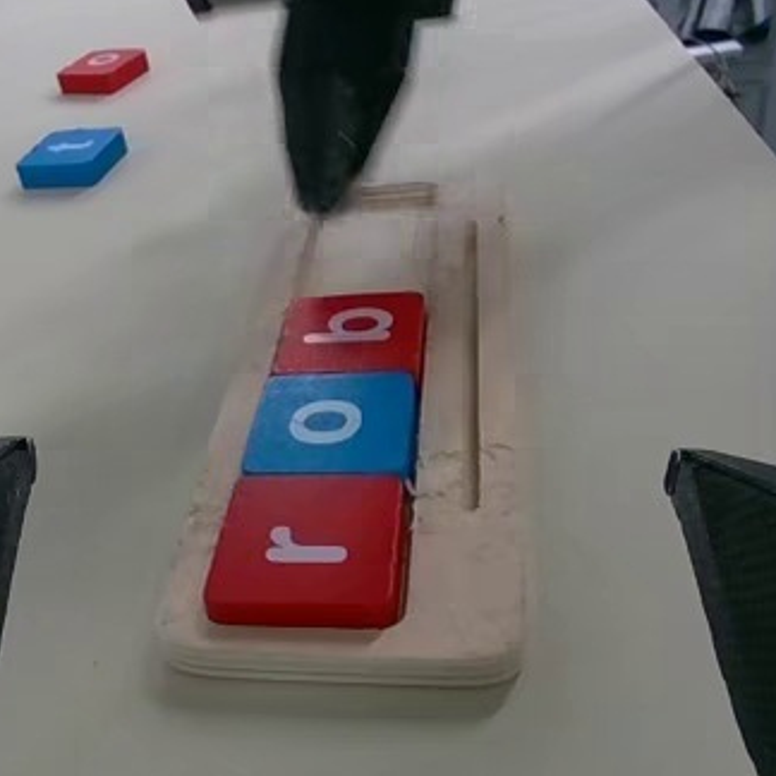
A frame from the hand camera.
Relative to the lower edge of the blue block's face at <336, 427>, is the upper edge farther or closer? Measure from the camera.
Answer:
farther
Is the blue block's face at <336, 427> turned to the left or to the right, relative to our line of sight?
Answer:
left
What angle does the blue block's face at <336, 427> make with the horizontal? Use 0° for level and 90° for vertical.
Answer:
3 deg
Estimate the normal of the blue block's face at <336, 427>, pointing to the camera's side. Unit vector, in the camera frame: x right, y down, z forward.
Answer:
(-0.11, -0.82, -0.57)
